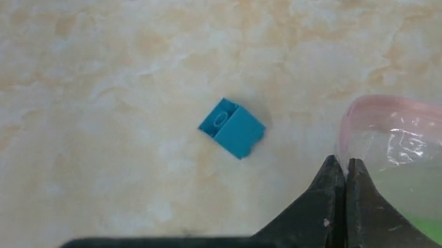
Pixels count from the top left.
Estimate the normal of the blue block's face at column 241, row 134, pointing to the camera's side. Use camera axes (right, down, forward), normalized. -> (0.29, 0.34, -0.89)
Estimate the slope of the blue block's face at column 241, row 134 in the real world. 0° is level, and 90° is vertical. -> 46 degrees.
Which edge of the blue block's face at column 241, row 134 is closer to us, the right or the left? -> Left.
